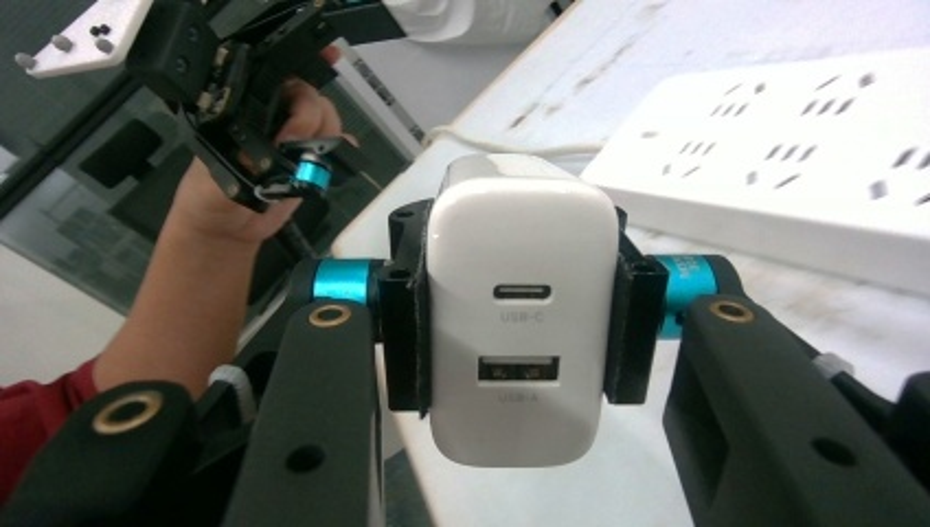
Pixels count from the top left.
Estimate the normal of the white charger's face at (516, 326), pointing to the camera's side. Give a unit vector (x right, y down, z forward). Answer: (-0.01, 0.28, -0.96)
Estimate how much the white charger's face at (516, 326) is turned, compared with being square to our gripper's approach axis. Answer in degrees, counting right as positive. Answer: -1
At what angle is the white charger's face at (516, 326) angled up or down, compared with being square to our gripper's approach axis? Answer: 1° up
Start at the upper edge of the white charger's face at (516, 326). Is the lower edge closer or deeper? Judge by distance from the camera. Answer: Deeper
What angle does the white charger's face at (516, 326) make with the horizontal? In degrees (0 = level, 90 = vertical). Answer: 73°
